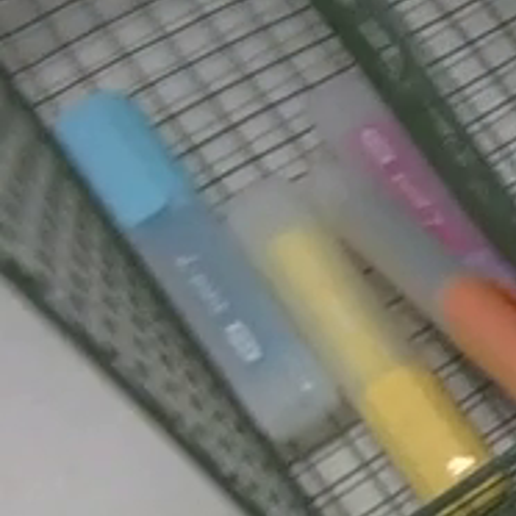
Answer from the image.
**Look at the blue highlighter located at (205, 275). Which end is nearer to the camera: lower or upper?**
the lower end

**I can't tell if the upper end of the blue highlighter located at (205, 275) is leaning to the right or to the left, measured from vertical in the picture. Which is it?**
to the left

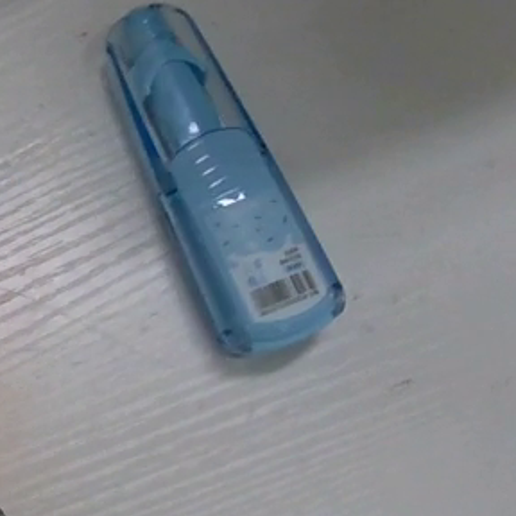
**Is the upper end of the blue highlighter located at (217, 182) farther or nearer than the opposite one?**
farther

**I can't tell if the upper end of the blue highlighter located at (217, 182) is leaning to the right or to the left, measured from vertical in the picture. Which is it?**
to the left

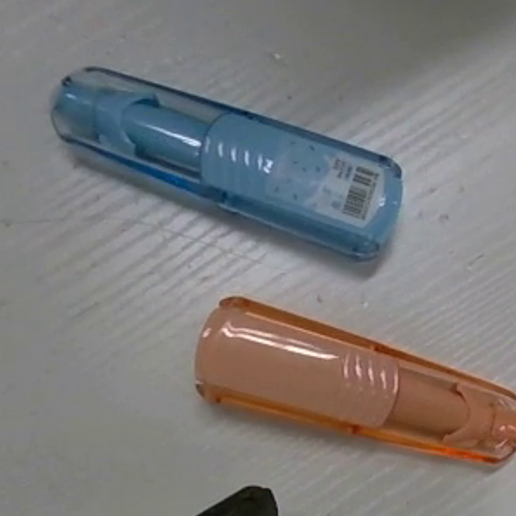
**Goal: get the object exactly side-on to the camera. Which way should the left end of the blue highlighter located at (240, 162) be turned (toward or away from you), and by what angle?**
turn it toward me by 16°

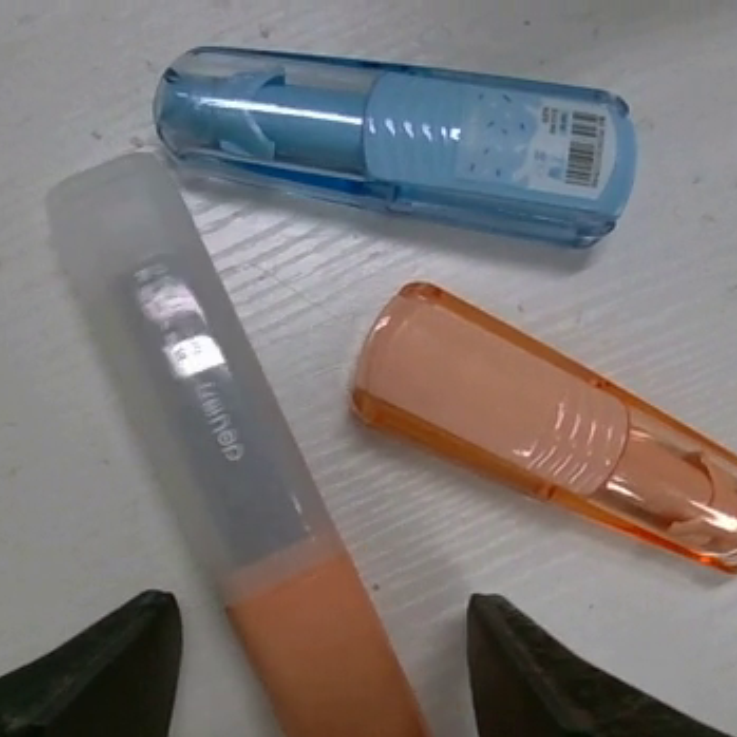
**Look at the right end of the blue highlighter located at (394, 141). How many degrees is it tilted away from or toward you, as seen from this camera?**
toward me by 2°

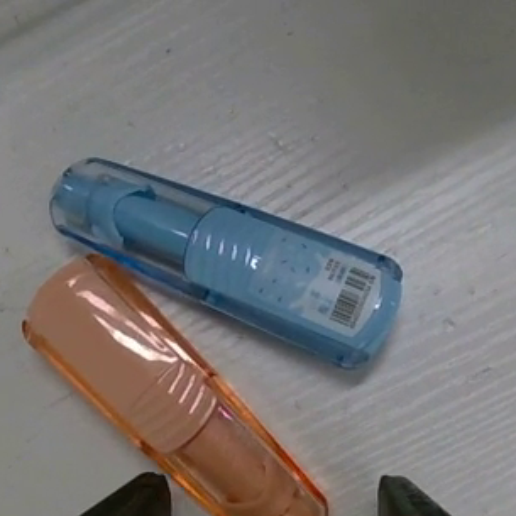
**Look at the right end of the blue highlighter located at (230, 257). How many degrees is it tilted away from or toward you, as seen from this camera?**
toward me by 17°

